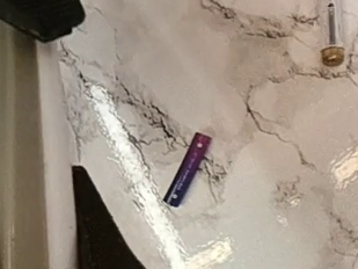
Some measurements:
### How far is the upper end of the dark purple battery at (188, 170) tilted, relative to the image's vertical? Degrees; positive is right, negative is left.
26

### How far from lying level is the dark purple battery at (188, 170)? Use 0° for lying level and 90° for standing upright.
1°

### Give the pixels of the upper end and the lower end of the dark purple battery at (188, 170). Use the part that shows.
(204, 134) and (169, 205)

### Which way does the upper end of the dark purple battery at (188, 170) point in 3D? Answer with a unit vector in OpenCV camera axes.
[0.41, -0.91, -0.02]

